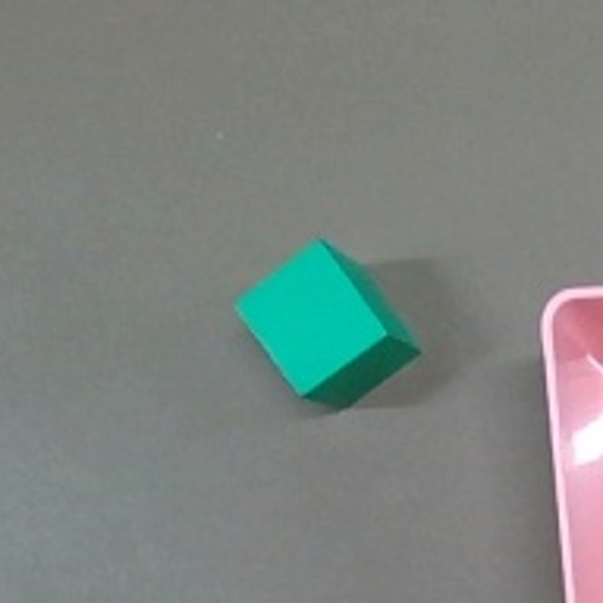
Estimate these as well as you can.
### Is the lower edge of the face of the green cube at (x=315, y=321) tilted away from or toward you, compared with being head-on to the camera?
Toward

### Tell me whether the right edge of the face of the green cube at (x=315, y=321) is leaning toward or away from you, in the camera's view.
Toward

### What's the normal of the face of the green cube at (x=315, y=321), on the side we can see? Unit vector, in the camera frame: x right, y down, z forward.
[-0.36, -0.16, -0.92]

